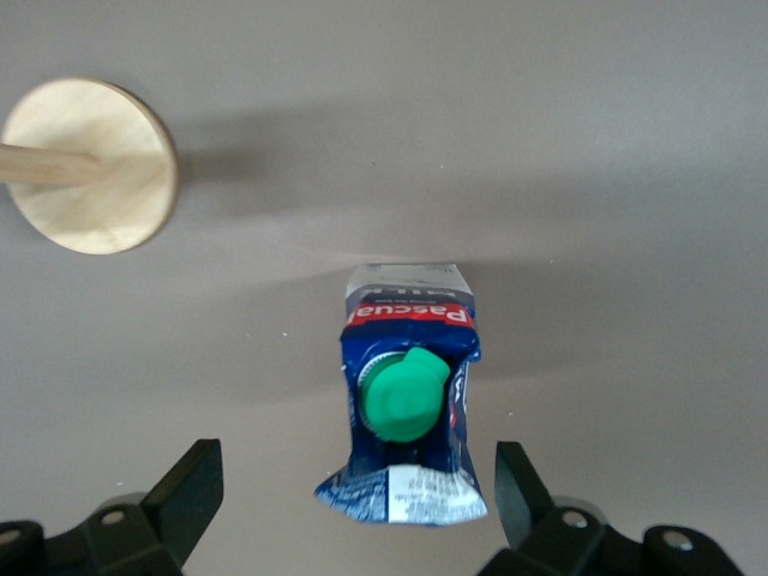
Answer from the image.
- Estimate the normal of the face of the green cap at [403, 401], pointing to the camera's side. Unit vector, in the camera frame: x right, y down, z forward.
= [0.01, 0.10, -1.00]
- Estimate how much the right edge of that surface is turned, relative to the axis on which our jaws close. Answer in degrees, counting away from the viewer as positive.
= 1
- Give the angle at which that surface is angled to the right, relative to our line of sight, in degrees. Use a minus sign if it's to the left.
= 3
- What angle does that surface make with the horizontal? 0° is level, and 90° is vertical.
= 6°
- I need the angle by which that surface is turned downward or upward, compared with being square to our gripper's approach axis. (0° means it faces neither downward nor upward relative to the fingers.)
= down by 1°
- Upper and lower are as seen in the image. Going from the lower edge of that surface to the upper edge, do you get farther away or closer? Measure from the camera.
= closer
